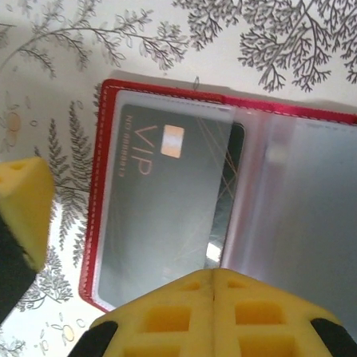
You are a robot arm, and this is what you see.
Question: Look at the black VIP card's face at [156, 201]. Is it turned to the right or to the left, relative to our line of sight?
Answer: to the left

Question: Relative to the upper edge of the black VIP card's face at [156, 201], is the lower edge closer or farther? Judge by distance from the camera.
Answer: farther

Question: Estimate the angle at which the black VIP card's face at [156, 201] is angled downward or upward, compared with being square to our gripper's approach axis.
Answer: 22° upward

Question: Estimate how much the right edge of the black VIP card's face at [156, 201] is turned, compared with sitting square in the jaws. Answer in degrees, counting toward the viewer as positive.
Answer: 29

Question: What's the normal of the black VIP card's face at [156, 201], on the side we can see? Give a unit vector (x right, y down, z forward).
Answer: (-0.57, 0.10, -0.82)

